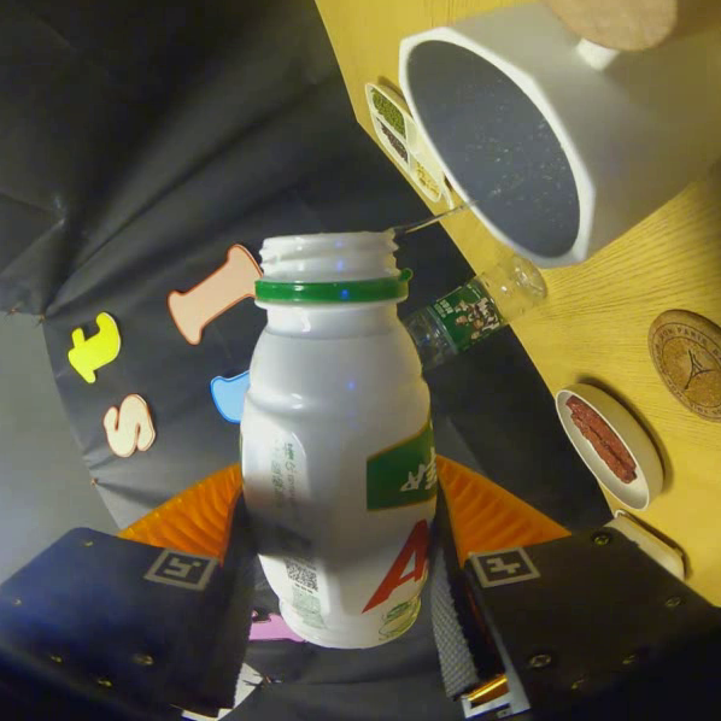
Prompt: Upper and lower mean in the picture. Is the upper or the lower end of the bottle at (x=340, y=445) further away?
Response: lower

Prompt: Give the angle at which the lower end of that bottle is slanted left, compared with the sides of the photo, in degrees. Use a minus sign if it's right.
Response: -4

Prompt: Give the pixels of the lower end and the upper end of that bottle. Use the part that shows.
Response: (x=359, y=648) and (x=327, y=233)

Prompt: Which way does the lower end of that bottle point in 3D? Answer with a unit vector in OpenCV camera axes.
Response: (0.05, 0.99, 0.13)

